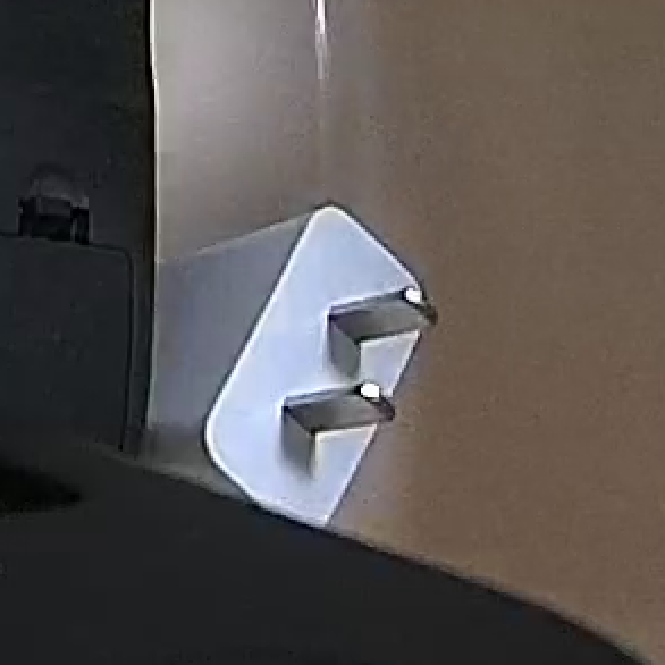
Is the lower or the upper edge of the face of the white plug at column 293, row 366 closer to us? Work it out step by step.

Normal (right, down, forward): x=0.59, y=-0.15, z=-0.79
Result: lower

